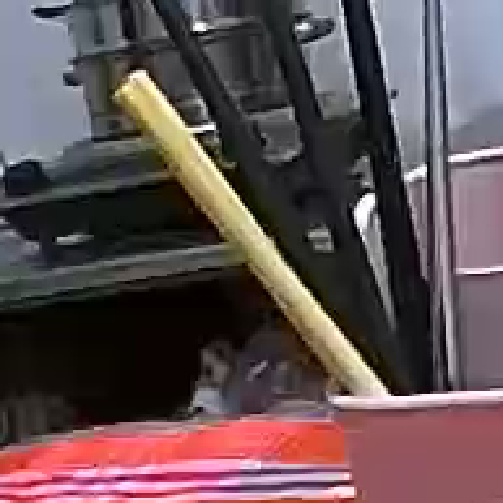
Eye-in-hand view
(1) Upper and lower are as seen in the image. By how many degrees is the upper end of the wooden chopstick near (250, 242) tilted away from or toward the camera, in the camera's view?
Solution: Away from the camera by 8°.
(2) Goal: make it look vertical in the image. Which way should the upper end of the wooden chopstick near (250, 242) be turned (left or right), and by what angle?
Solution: Turn it right by 37°.
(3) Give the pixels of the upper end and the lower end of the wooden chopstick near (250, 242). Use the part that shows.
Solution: (125, 78) and (375, 408)
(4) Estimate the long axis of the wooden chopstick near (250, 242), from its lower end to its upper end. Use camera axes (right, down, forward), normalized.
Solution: [-0.60, -0.79, 0.13]
